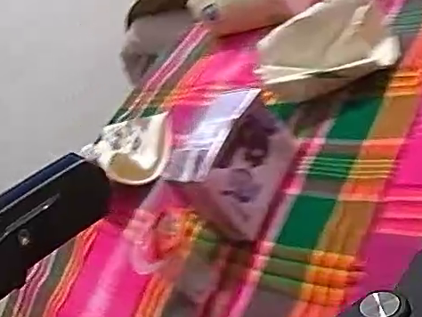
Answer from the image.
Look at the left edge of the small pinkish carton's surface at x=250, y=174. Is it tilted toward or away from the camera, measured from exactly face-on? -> toward
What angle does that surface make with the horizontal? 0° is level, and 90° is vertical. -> 88 degrees
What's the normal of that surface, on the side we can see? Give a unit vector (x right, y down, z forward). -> x=0.57, y=-0.04, z=-0.82
